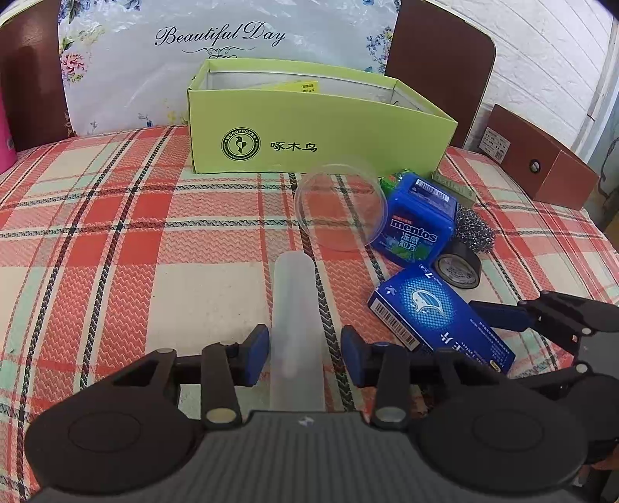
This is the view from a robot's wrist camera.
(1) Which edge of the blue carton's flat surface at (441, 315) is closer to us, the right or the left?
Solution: The left edge.
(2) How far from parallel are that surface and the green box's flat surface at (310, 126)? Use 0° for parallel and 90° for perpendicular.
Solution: 88 degrees.
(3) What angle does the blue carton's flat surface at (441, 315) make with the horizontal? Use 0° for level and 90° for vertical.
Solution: 1 degree.
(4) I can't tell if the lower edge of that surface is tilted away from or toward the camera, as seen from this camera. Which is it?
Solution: Toward.
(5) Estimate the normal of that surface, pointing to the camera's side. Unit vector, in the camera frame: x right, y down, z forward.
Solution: (0.15, -0.68, -0.72)
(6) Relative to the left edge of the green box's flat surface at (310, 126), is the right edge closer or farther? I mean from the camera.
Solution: Farther.
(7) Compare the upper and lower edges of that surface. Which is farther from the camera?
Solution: The lower edge.
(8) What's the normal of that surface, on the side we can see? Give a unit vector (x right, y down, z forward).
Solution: (0.20, 0.76, -0.62)
